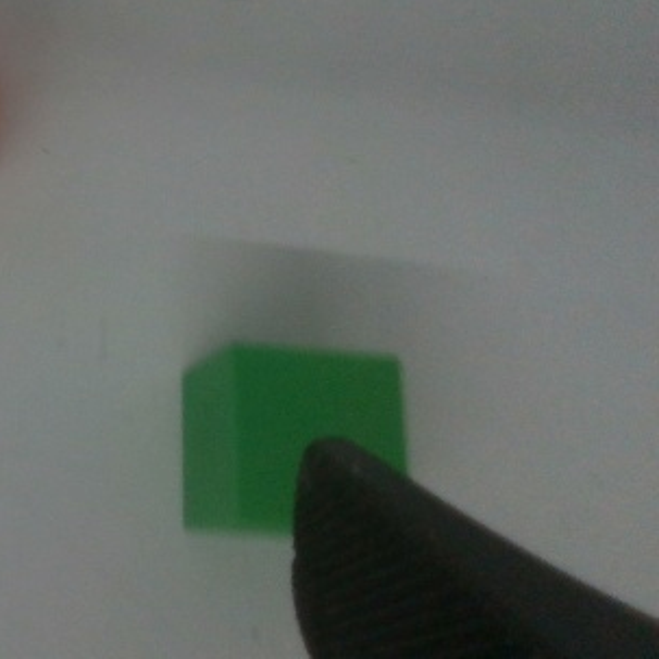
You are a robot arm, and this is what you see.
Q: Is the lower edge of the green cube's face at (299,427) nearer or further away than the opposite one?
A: nearer
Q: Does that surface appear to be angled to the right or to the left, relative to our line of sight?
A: to the right
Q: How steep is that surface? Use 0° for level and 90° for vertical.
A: 2°
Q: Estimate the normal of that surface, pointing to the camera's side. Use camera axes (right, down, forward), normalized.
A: x=0.37, y=-0.22, z=-0.90
